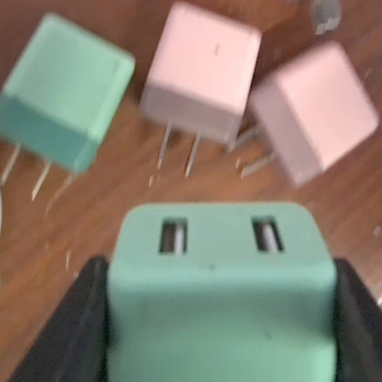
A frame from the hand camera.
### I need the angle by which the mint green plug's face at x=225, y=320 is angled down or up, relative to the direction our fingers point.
up by 25 degrees

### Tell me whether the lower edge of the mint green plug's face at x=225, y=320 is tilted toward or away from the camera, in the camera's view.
away from the camera

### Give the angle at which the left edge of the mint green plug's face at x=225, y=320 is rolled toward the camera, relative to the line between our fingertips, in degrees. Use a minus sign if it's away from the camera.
3

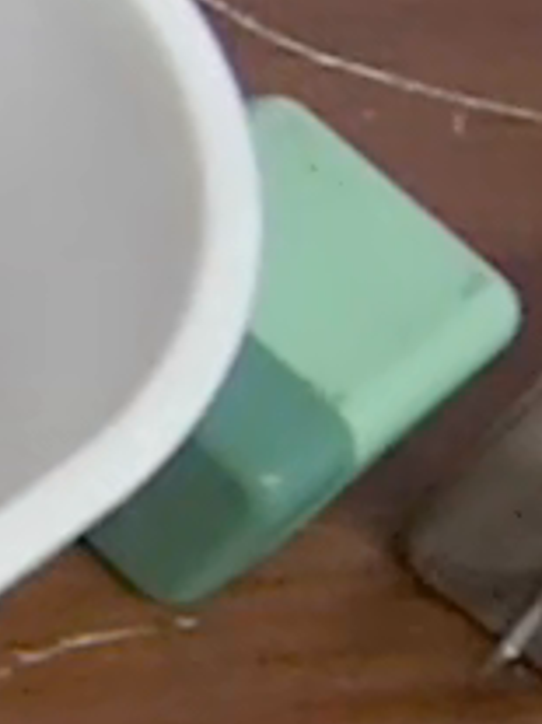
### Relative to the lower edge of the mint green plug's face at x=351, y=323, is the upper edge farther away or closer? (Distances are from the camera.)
farther away

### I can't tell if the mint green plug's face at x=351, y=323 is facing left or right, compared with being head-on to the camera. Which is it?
right

